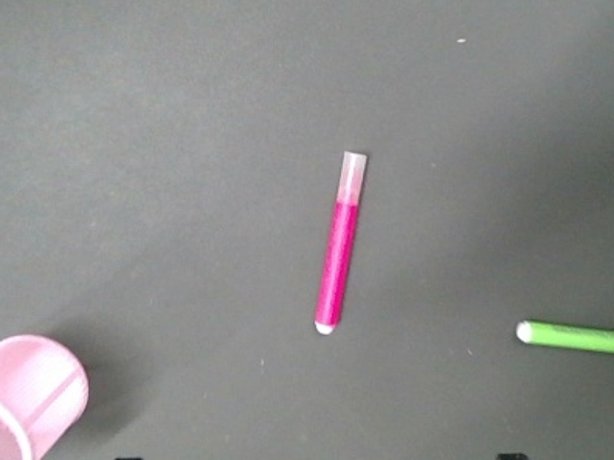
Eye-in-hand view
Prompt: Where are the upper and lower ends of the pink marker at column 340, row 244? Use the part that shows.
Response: column 356, row 153 and column 324, row 334

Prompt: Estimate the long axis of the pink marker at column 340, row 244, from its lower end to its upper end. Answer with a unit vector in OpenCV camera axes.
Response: (0.16, -0.97, -0.15)

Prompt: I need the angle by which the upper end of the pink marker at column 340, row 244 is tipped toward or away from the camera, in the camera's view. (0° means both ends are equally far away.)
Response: Toward by 10 deg

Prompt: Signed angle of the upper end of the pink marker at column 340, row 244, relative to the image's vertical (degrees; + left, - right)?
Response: -10

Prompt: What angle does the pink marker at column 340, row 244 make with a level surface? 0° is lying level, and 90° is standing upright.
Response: 1 deg

